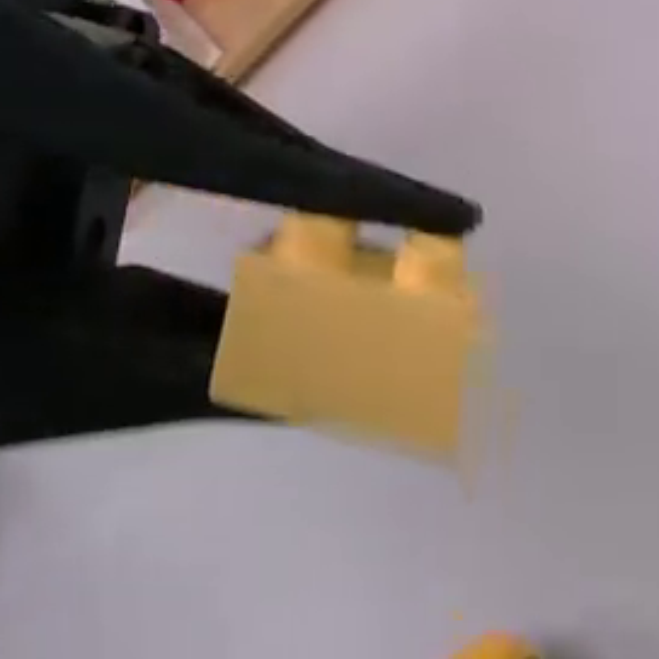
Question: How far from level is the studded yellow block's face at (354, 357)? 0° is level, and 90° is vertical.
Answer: 54 degrees.

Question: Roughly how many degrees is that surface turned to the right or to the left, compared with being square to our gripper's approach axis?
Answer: To the left by 4 degrees.

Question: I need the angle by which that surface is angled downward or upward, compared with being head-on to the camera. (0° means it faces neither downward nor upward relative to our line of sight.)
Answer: Downward by 18 degrees.

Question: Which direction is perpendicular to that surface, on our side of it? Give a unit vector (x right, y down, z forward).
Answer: [-0.09, 0.27, -0.96]

